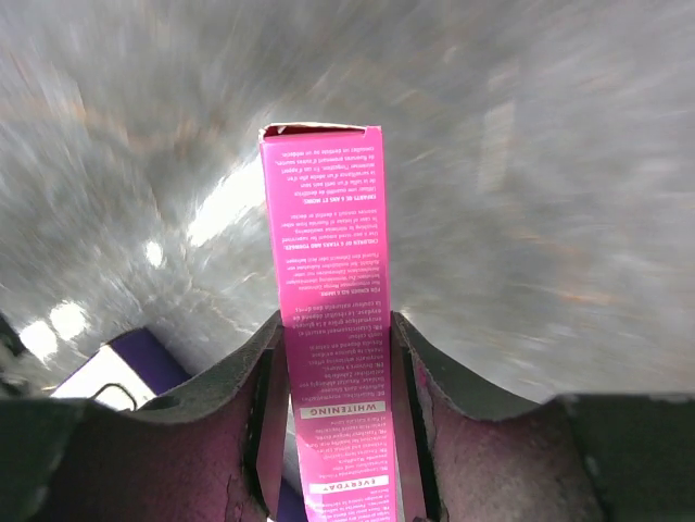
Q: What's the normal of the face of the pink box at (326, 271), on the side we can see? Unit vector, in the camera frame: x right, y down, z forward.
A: x=0.06, y=0.29, z=-0.95
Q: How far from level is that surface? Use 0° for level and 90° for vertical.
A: 11 degrees.
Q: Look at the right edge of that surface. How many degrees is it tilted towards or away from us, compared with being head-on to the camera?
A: Away from us by 1 degree.
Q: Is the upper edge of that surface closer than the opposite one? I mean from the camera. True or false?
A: True.
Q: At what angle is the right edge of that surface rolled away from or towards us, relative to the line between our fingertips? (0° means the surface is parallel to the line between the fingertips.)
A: Away from us by 3 degrees.
